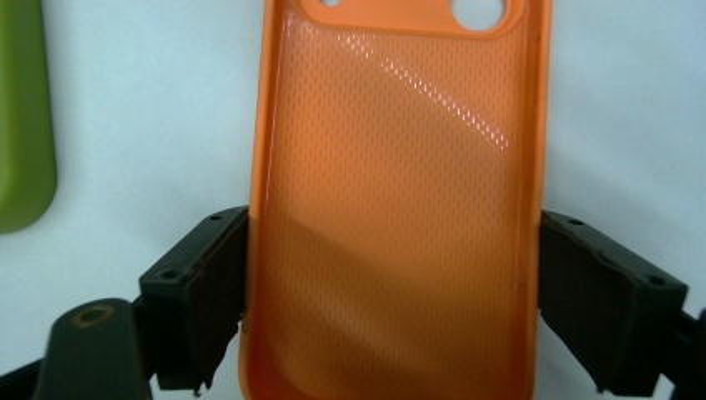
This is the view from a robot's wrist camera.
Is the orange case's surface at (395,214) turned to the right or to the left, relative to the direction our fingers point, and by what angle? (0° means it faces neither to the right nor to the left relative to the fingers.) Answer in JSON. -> {"direction": "left", "degrees": 2}
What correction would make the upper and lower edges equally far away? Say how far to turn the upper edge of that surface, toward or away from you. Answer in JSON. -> {"turn": "toward", "degrees": 1}
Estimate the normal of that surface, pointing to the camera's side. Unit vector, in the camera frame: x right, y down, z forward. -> x=-0.03, y=-0.06, z=-1.00
